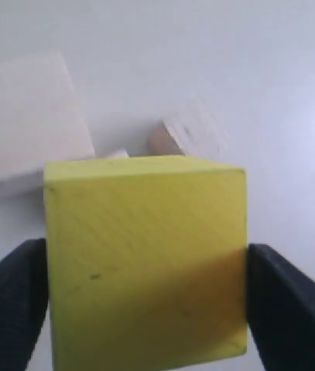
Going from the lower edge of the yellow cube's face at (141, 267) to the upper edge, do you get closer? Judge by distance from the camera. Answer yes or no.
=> yes
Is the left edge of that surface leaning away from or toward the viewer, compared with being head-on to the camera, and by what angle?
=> 15 degrees toward the viewer
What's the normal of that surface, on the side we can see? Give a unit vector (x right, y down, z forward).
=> (0.29, 0.11, -0.95)
